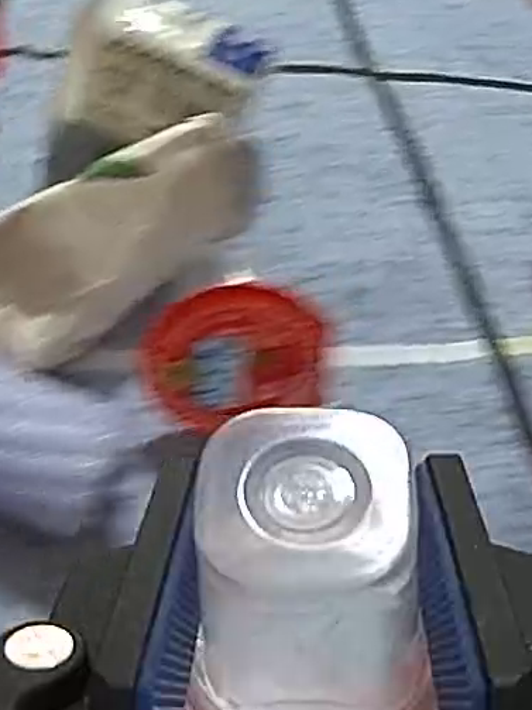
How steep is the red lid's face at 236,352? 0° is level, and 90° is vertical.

77°

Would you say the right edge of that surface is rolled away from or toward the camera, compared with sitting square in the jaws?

away

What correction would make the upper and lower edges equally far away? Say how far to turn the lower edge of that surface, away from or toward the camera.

turn it 37° toward the camera

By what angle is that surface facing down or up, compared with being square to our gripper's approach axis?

15° down

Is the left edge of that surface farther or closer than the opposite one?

closer

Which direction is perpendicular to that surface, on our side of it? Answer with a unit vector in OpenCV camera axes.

x=0.17, y=0.59, z=-0.79

